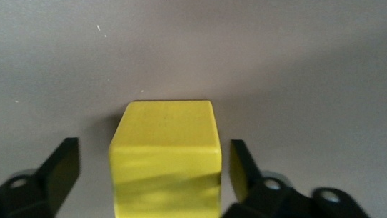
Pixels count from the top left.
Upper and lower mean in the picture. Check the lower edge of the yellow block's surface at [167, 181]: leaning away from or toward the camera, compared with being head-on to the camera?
Away from the camera.
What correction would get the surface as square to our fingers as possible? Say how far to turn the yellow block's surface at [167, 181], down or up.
Turn it up by 4 degrees.
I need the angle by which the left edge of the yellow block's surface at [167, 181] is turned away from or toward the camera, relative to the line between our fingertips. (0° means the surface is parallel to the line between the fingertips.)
Away from the camera by 2 degrees.
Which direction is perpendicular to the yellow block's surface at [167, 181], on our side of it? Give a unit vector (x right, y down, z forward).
x=0.04, y=0.39, z=-0.92
